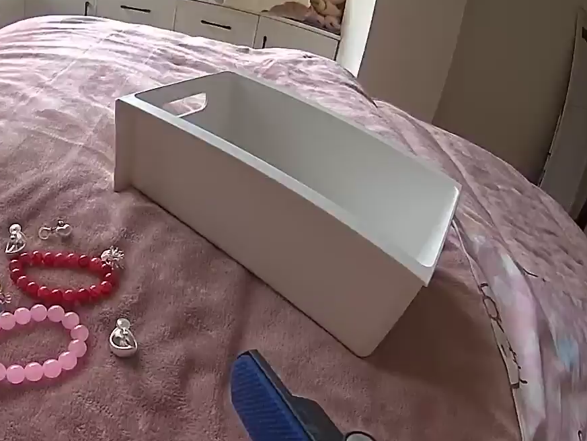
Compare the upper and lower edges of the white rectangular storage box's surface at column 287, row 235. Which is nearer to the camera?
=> The upper edge
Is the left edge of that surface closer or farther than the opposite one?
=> Farther
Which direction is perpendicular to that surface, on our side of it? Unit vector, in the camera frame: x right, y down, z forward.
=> [-0.52, 0.49, -0.70]
